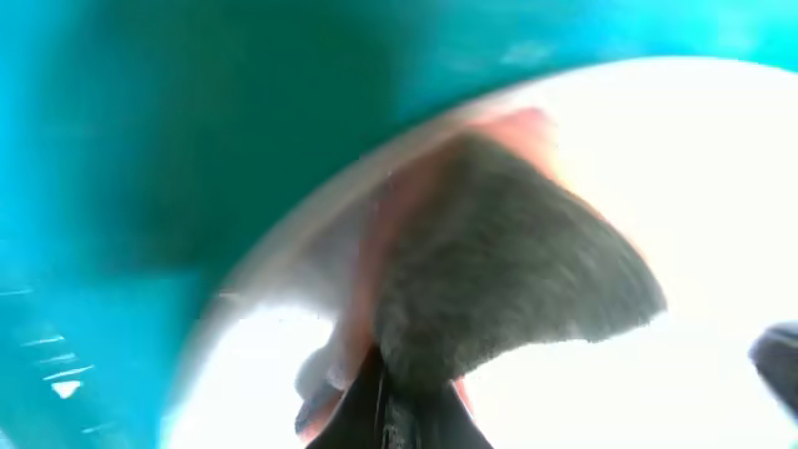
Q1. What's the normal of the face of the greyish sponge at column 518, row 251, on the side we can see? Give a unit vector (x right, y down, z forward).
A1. [0.23, 0.25, -0.94]

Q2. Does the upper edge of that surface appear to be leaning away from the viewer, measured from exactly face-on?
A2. No.

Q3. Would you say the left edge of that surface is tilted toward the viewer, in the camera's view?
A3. Yes.

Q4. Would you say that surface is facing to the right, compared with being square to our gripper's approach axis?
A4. Yes.

